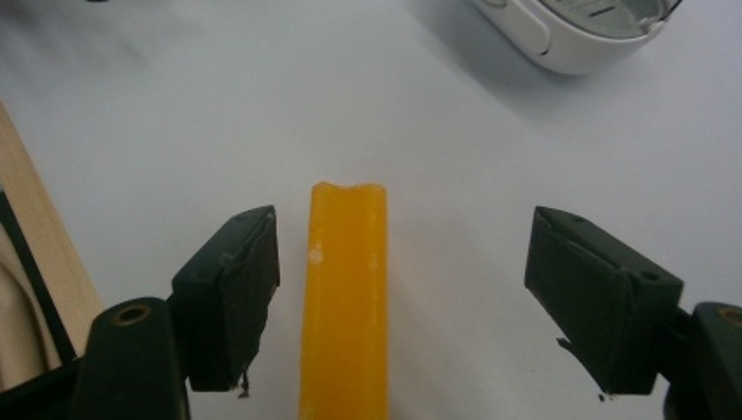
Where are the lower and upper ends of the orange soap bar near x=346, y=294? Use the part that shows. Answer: x=341, y=419 and x=351, y=183
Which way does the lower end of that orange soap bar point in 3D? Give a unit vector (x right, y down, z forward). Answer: x=-0.02, y=0.95, z=-0.32
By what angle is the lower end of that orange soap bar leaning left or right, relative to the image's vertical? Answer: Left by 2 degrees
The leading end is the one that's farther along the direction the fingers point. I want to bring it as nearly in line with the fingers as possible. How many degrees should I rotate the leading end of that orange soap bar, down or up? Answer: Turn it down by 53 degrees
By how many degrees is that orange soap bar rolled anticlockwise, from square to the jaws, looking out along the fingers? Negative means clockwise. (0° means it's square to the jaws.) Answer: -2
